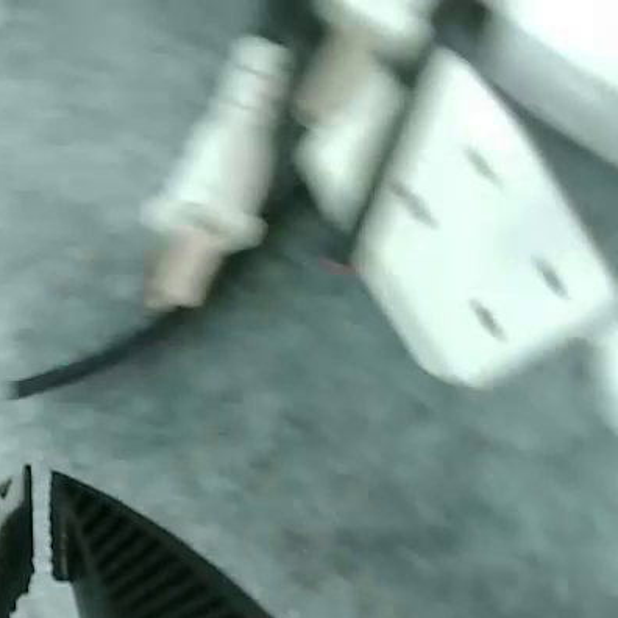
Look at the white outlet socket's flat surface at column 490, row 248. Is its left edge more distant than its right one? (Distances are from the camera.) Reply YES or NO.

NO

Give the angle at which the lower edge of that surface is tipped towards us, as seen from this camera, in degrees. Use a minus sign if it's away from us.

0

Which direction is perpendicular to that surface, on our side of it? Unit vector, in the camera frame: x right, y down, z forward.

[0.14, 0.07, -0.99]

